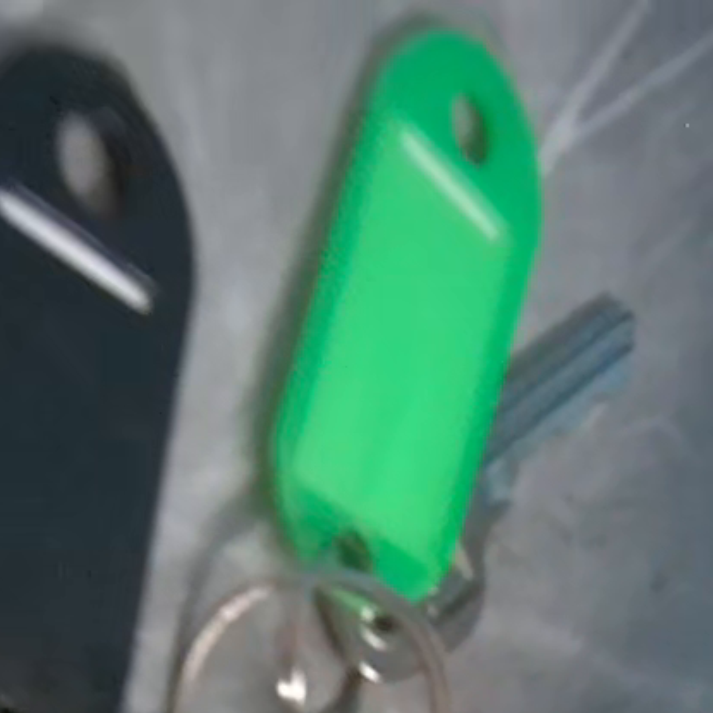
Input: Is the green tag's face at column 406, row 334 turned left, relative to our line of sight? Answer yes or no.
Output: No.
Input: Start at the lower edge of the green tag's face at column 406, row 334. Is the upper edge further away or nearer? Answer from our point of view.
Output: Further away.
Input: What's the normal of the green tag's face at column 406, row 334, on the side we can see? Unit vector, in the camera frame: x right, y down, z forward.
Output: [0.65, -0.26, -0.71]
